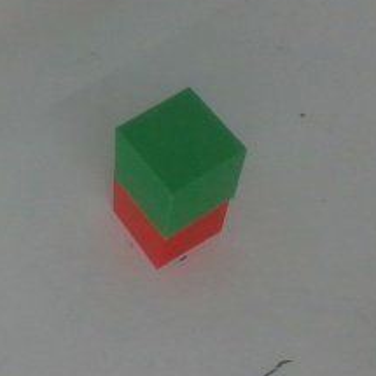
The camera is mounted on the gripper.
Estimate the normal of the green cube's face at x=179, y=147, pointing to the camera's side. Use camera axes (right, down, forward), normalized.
(0.05, -0.46, -0.89)

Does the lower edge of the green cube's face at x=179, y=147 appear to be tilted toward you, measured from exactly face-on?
yes

